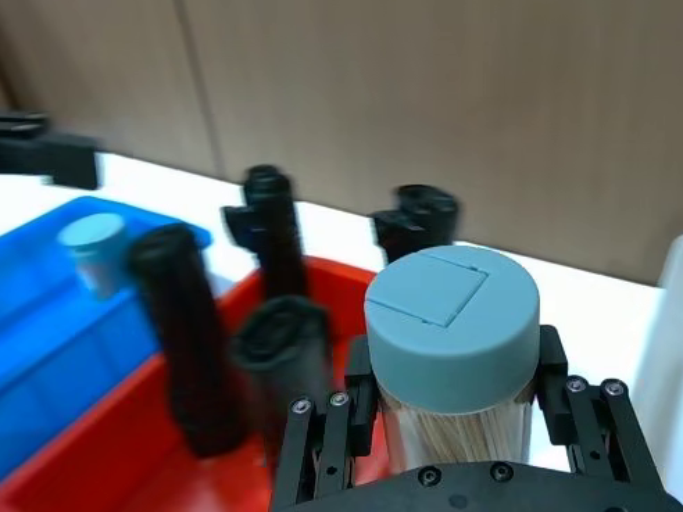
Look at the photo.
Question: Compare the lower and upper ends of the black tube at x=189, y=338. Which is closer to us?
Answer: upper

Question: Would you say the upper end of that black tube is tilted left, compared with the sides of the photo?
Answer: yes

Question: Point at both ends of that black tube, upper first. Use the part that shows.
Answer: x=161, y=228 and x=219, y=454

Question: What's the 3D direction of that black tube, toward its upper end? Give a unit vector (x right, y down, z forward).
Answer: (-0.09, -0.84, -0.54)

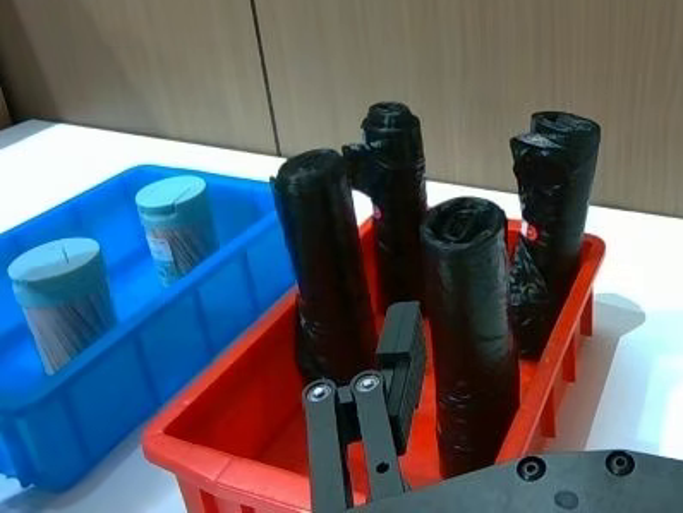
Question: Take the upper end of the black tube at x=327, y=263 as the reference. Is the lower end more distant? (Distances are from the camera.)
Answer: yes

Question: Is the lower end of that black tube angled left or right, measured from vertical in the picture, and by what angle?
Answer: 7 degrees right

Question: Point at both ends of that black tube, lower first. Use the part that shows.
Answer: x=342, y=383 and x=313, y=150

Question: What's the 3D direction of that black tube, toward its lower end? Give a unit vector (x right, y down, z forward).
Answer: (0.12, 0.87, 0.47)

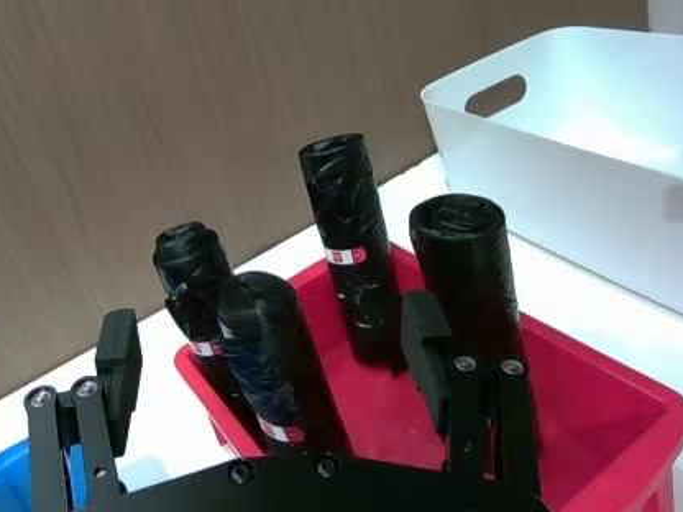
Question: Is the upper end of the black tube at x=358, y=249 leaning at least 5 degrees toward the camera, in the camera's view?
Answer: yes

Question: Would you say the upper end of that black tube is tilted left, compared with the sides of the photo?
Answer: yes

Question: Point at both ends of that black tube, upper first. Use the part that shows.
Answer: x=333, y=136 and x=384, y=371

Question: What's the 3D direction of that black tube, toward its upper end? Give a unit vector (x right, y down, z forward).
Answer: (-0.19, -0.89, -0.41)

